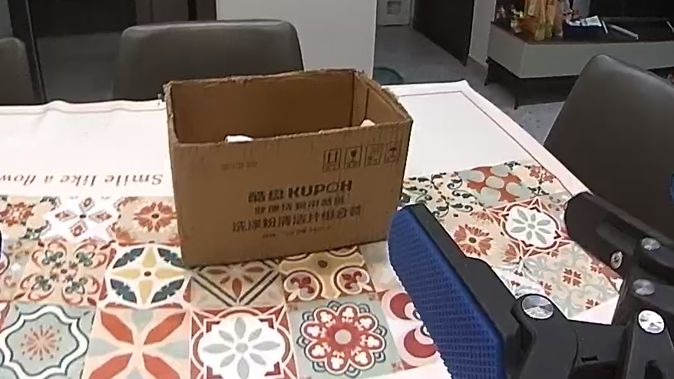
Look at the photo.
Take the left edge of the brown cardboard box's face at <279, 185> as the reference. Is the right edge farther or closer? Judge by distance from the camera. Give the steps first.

Normal (right, down, forward): (0.32, 0.58, -0.75)
Result: farther

